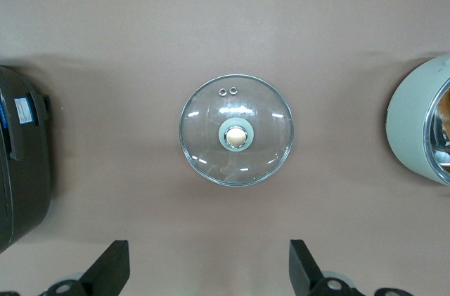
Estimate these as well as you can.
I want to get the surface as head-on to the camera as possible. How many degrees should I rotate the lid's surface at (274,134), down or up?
turn it 11 degrees up
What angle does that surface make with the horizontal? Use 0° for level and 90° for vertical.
0 degrees
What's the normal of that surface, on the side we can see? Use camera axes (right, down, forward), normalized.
[-0.02, 0.23, -0.97]
